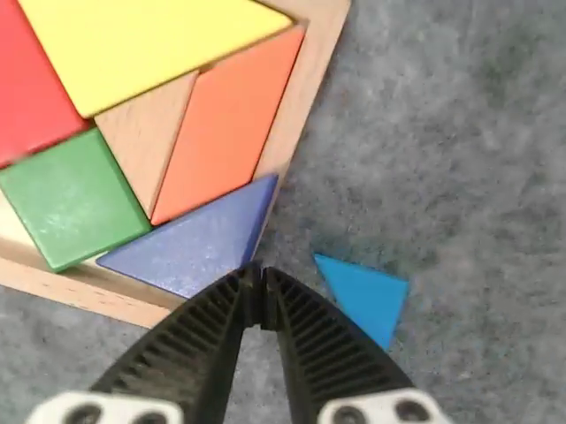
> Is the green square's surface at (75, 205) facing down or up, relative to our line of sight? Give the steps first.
Normal (right, down, forward): (0.05, 0.20, -0.98)
Result: Down
